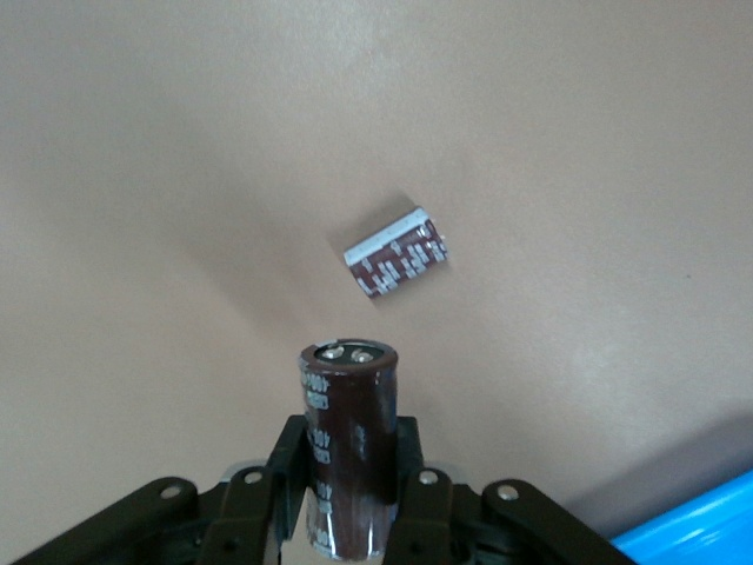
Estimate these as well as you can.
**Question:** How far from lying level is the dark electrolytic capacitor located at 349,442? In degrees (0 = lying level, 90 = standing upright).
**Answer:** 0°

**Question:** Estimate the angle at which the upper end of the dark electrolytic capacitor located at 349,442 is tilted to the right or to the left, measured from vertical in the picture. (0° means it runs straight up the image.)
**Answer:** to the left by 4°

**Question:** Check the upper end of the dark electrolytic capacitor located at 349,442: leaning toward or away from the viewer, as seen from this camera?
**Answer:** toward the viewer

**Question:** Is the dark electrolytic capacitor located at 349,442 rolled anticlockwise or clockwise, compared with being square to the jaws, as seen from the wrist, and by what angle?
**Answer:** anticlockwise by 1°

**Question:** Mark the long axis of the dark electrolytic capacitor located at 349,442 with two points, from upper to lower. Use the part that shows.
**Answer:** 343,339 and 357,560

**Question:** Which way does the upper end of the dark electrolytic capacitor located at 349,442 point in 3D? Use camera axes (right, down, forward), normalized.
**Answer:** [-0.05, -0.98, -0.17]

